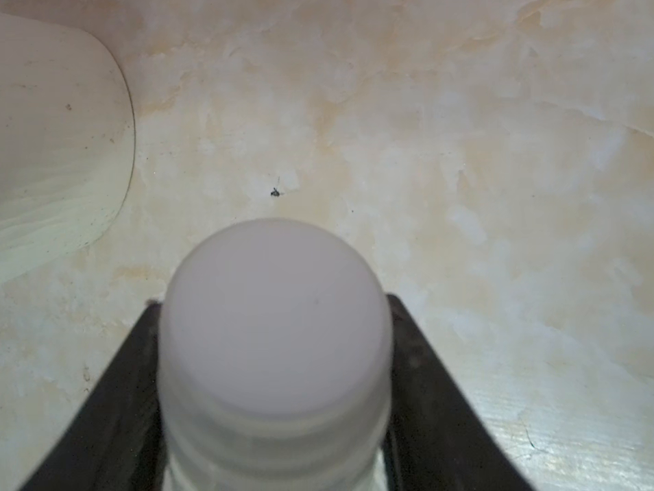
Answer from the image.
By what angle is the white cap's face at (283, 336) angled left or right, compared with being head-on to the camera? right by 1°
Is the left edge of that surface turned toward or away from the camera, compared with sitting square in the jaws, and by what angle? 0°
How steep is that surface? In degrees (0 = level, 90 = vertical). 60°
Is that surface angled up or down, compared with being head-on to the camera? up
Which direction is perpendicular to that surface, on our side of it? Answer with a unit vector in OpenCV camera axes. (0.08, -0.59, -0.80)
